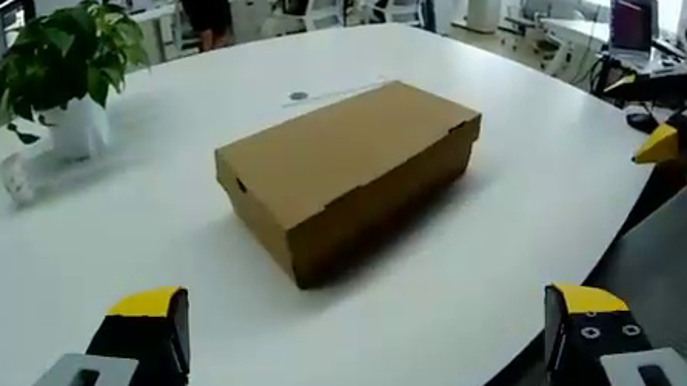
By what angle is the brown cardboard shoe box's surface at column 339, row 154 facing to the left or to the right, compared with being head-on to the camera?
4 degrees left
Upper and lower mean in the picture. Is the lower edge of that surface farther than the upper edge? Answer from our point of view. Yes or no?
No
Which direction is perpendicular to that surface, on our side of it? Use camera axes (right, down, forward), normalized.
x=-0.03, y=-0.75, z=-0.66
